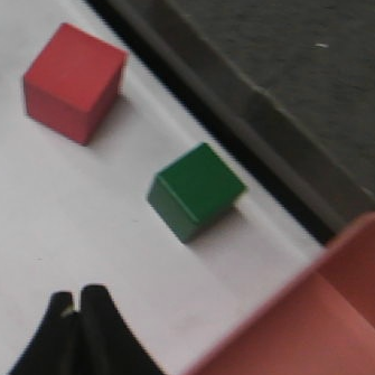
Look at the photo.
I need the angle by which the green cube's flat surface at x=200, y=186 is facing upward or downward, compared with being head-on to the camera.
21 deg upward

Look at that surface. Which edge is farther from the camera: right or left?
The right edge

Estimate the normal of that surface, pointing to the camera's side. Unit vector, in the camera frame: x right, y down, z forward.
x=0.19, y=-0.35, z=-0.92

